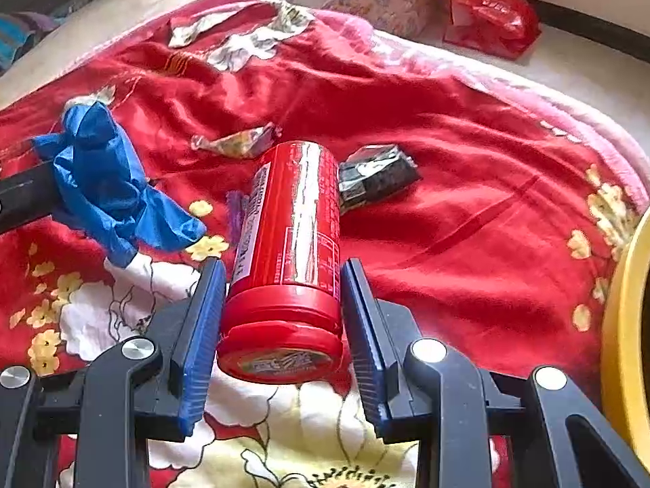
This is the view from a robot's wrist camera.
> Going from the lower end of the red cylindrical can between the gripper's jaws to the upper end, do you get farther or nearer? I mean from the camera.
Farther
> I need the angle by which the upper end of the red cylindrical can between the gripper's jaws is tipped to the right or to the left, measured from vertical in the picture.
6° to the right
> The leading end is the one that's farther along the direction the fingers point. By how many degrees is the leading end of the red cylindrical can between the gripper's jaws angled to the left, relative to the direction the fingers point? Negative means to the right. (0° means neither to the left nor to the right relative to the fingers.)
-5
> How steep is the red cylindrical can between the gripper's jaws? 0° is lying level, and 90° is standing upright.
1°
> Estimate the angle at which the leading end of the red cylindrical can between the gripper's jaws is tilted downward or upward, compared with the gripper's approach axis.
25° upward
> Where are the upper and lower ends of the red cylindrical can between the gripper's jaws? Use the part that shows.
(300, 140) and (276, 385)
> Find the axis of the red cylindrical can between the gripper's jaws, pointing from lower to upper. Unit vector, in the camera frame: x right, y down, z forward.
x=0.01, y=-0.77, z=0.64
